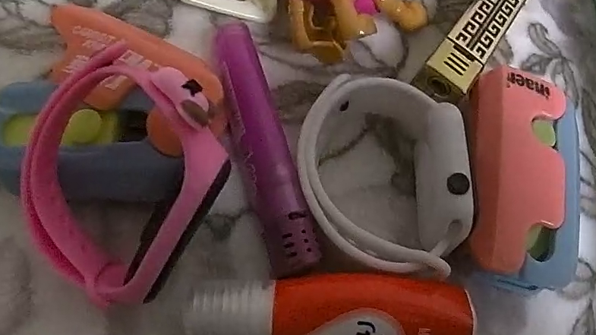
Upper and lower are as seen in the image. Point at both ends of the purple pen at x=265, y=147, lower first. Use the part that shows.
x=302, y=273 and x=226, y=23
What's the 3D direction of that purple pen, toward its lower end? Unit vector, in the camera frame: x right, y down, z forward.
[0.28, 0.90, -0.33]
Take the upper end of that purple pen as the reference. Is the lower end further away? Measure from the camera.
no
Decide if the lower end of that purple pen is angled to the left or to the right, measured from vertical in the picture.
right
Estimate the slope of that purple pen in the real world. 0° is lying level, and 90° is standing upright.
0°
